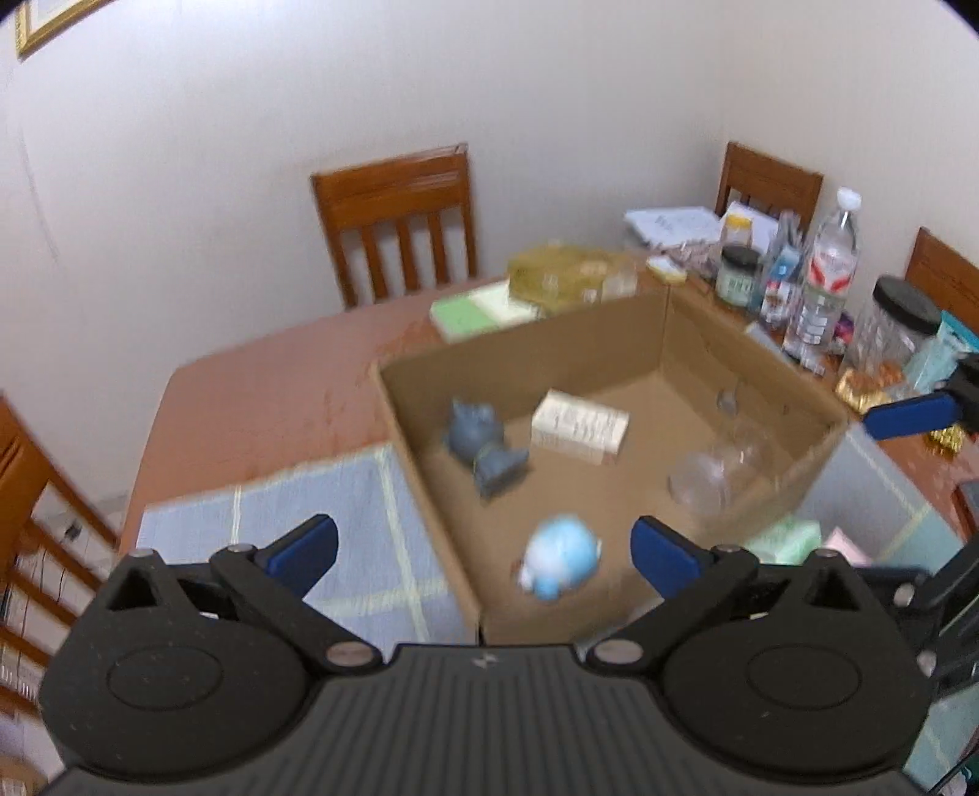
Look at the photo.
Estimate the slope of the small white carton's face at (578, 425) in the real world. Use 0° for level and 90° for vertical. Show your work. Normal (right, down, forward): x=-0.07, y=-0.74, z=-0.67
Up: x=-0.07, y=-0.76, z=-0.65
Result: 2 deg
